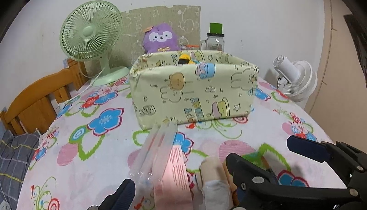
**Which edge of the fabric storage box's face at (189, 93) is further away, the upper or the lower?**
Lower

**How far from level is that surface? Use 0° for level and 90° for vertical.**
88 degrees

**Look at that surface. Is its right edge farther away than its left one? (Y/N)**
Y

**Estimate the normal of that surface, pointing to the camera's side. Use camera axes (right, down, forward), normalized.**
x=0.21, y=0.52, z=-0.83

